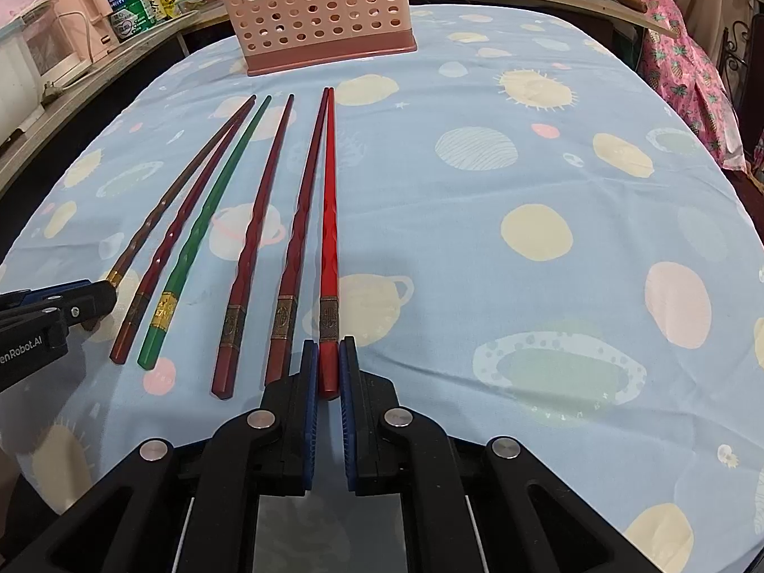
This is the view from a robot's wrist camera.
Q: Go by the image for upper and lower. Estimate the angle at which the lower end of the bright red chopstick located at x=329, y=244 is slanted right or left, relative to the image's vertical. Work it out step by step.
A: Ends: lower x=328, y=400; upper x=331, y=88
Result: 0 deg
